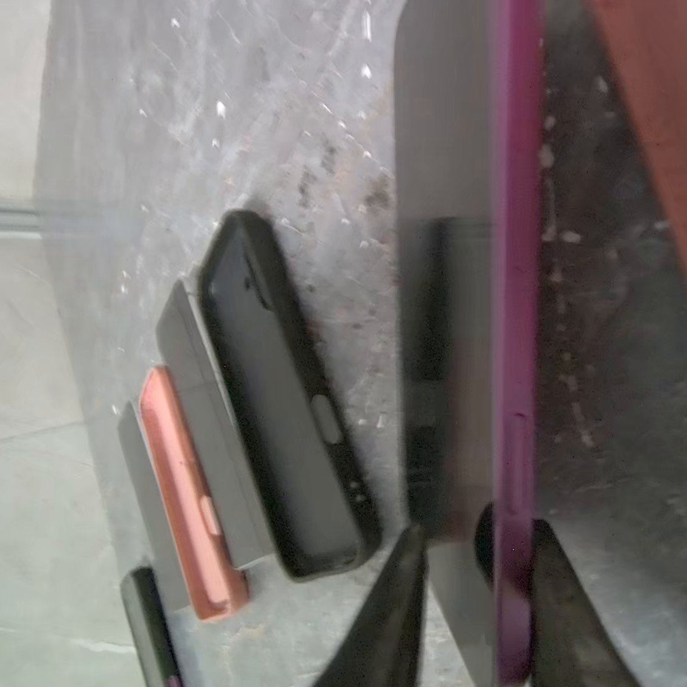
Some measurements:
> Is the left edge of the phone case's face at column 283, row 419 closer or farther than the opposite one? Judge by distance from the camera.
farther
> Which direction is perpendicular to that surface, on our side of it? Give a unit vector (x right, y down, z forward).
x=-0.80, y=0.15, z=-0.58
